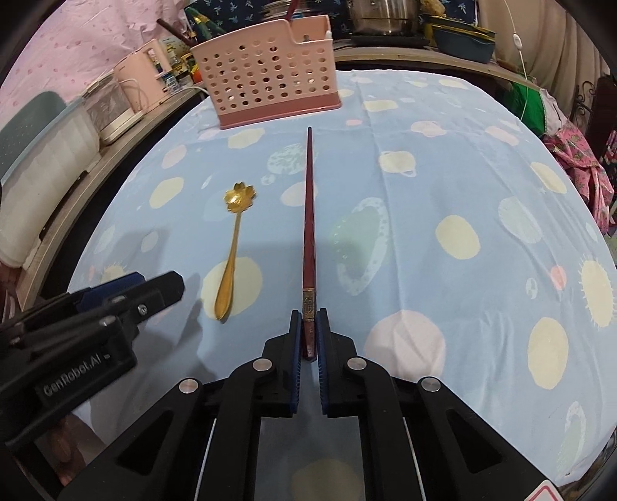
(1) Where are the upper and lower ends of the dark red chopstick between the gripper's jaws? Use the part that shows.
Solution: (310, 126) and (309, 360)
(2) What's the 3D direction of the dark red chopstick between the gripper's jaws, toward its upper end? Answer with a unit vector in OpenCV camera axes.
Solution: x=0.01, y=-0.81, z=0.59
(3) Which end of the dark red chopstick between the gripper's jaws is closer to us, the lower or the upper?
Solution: The lower end.
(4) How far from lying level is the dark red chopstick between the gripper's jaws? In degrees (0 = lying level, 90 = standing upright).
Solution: 1°.
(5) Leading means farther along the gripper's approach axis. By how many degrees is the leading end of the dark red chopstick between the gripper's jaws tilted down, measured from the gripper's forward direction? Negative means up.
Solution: -41
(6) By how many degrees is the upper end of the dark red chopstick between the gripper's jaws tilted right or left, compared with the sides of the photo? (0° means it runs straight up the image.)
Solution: 0°.
